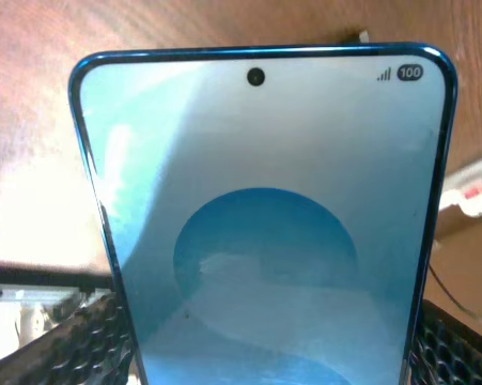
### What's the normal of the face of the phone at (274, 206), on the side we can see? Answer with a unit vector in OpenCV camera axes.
[-0.14, 0.37, -0.92]

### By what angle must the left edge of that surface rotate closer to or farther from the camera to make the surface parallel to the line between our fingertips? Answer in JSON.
{"turn": "closer", "degrees": 3}

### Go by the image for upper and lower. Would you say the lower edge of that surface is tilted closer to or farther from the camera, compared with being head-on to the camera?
Farther.

